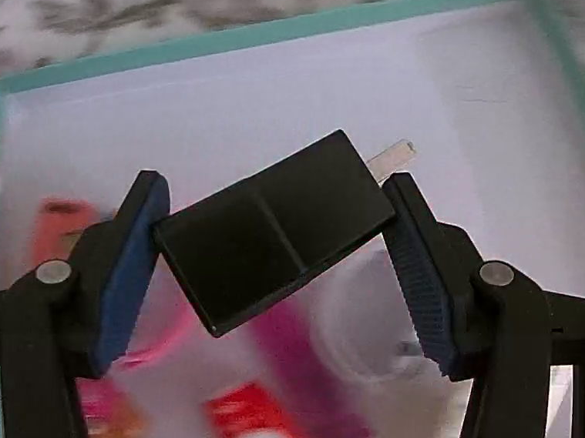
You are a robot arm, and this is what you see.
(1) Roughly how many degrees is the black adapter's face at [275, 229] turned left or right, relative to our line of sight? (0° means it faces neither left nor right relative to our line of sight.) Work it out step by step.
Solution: Normal (right, down, forward): (0.09, -0.31, -0.95)
Result: 4° right
